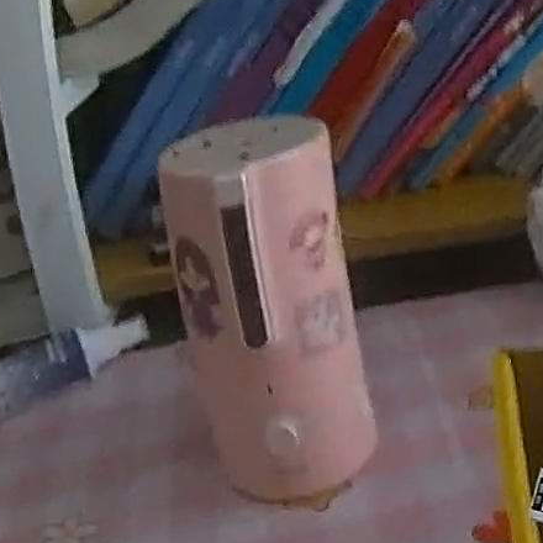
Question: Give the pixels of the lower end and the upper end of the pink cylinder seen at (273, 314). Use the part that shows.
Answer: (315, 506) and (247, 120)

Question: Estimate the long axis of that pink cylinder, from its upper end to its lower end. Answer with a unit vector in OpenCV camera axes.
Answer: [0.16, 0.92, 0.36]

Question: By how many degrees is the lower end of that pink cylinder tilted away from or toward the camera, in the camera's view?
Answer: away by 25°

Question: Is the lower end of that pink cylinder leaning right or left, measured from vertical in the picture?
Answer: right

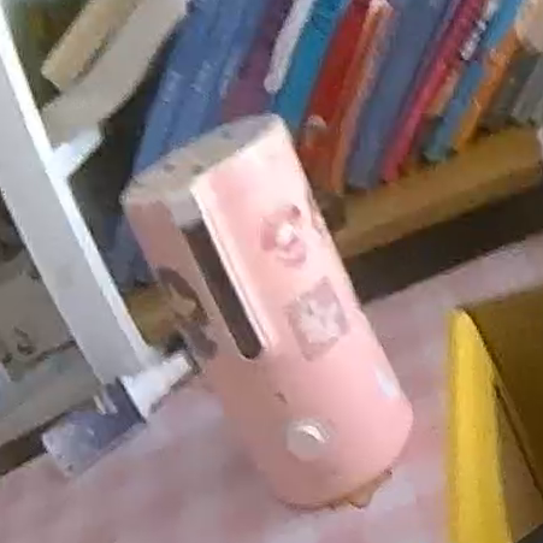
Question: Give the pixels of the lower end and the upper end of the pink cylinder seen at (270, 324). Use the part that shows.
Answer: (365, 499) and (191, 142)

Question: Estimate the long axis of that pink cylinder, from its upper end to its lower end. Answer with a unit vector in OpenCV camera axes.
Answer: [0.42, 0.85, 0.32]

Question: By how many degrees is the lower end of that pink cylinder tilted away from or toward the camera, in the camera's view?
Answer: away by 22°

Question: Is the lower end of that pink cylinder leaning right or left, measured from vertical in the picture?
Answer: right

